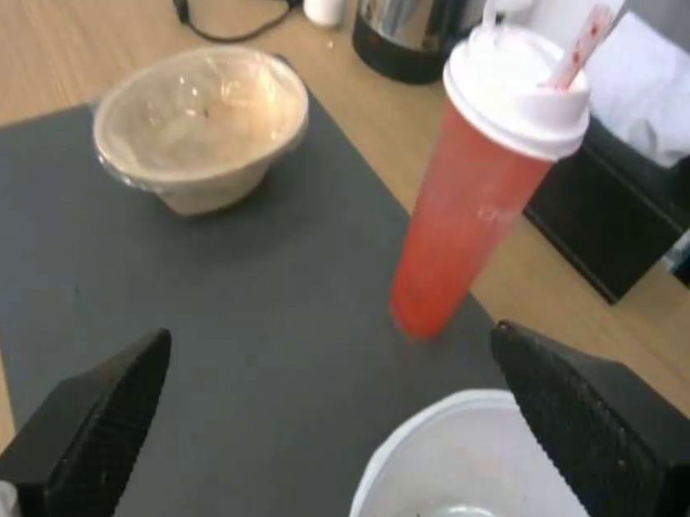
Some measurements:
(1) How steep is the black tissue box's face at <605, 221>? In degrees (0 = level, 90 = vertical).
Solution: 89 deg
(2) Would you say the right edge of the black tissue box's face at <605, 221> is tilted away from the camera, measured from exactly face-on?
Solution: No
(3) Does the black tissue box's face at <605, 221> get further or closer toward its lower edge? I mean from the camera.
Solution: Further
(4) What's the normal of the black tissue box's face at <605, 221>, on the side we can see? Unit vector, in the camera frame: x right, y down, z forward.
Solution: [-0.75, 0.36, -0.56]
